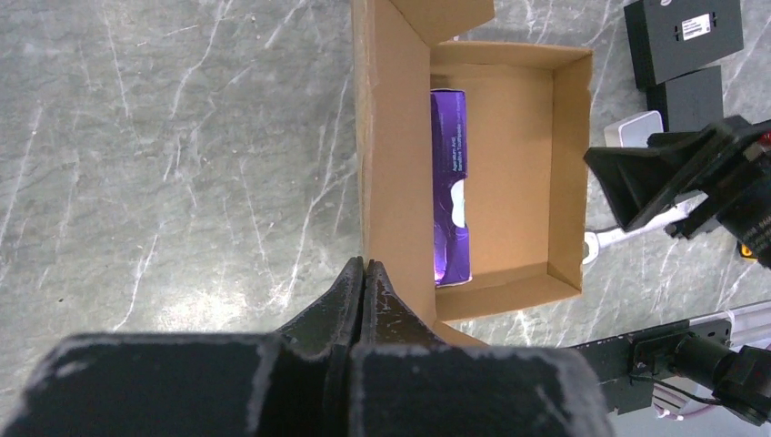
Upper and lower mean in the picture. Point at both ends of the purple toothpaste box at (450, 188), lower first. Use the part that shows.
(452, 285) and (447, 88)
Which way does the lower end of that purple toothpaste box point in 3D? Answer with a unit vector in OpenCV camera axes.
x=0.05, y=0.98, z=0.17
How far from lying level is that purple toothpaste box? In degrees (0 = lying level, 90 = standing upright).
0°
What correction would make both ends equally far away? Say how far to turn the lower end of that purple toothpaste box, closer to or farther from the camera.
turn it closer to the camera by 6°
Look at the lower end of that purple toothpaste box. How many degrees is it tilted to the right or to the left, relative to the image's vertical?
to the right by 1°
